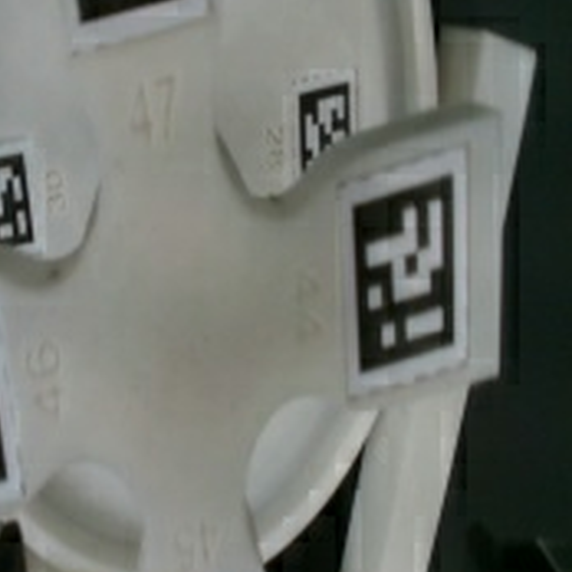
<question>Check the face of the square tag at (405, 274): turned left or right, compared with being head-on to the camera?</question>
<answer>right</answer>
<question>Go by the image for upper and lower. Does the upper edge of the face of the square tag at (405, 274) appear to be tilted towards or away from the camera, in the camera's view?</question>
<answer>towards the camera</answer>
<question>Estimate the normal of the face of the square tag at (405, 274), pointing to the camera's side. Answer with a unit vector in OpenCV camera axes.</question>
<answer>(0.24, 0.29, -0.93)</answer>
